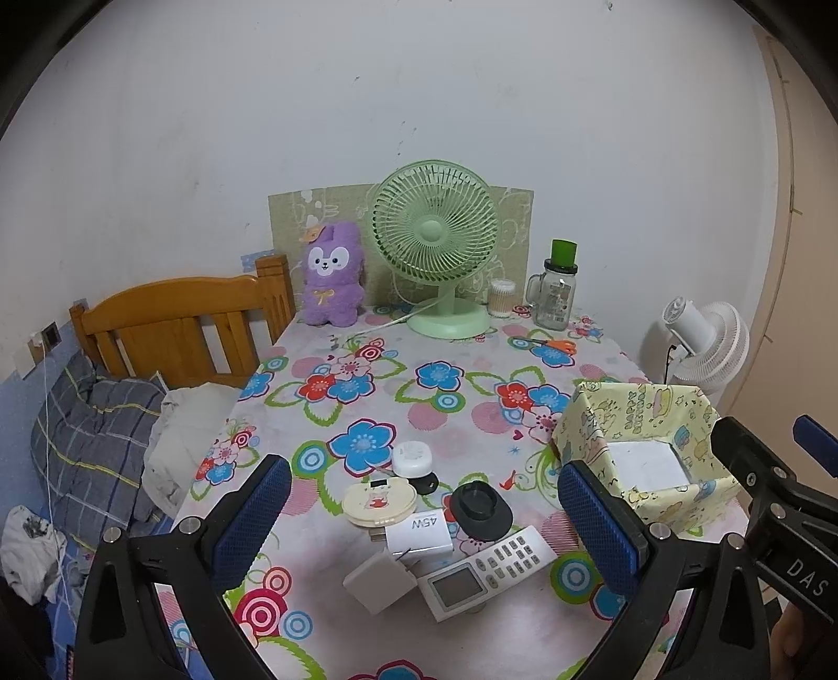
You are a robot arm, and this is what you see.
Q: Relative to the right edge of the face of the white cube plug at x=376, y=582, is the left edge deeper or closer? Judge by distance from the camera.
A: Deeper.
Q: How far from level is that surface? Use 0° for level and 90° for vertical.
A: 29 degrees.
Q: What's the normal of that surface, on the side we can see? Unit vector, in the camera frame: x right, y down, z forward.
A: [-0.13, -0.55, -0.83]
